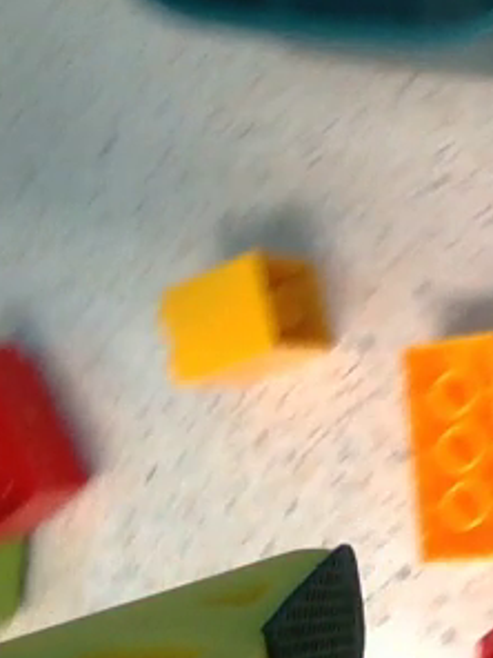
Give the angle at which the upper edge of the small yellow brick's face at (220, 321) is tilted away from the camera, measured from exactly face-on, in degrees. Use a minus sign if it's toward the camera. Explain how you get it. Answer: Normal (right, down, forward): (-0.63, -0.05, -0.78)
Result: 5
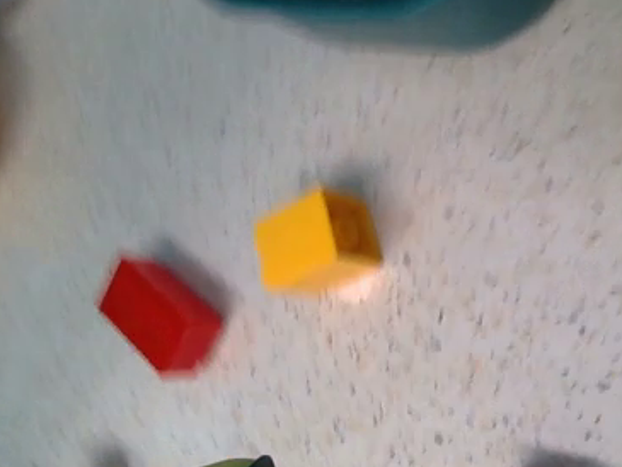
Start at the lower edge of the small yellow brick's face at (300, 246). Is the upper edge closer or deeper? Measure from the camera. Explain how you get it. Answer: Normal (right, down, forward): (-0.65, -0.15, -0.74)
Result: Deeper.
